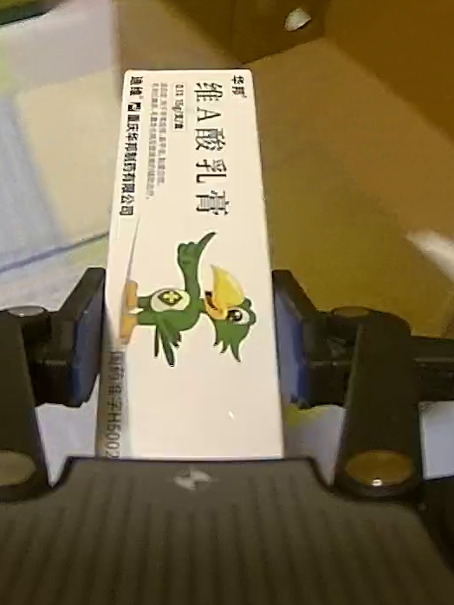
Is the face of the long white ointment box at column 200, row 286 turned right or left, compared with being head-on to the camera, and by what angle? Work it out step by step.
Normal (right, down, forward): x=0.03, y=-0.46, z=-0.89
Result: 0 deg
